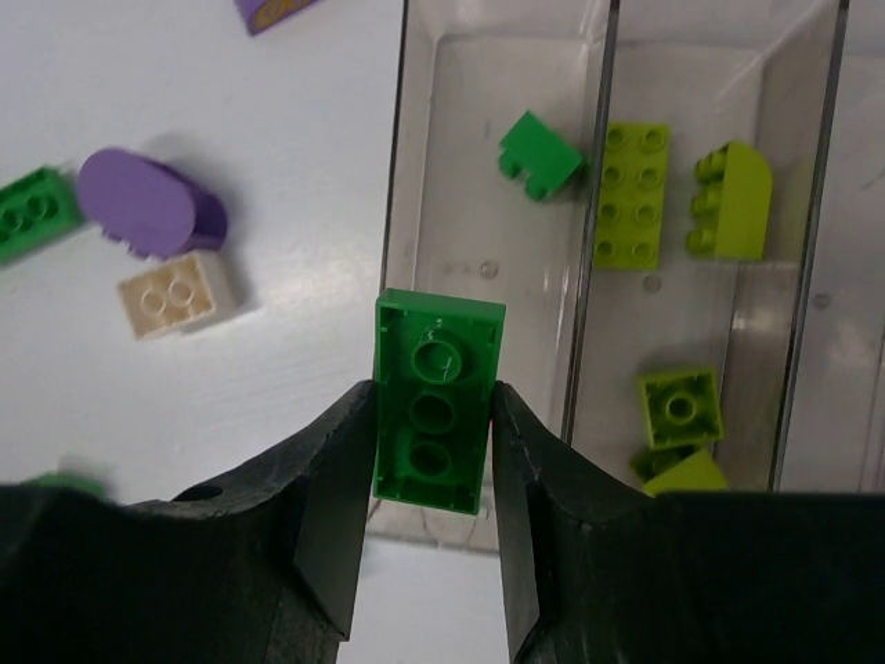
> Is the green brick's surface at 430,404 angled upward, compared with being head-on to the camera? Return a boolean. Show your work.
Normal (right, down, forward): [-0.16, 0.32, -0.93]
Result: false
